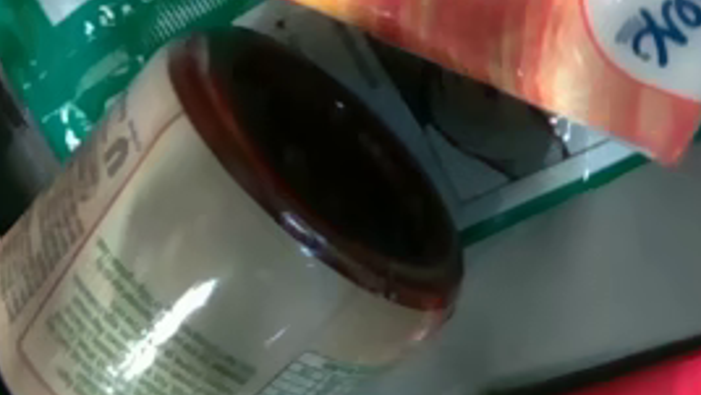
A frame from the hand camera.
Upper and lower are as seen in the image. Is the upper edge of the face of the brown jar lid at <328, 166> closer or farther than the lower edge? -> farther
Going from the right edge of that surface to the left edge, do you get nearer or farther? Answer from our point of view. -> nearer
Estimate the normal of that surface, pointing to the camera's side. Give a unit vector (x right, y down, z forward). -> x=0.66, y=-0.61, z=-0.44
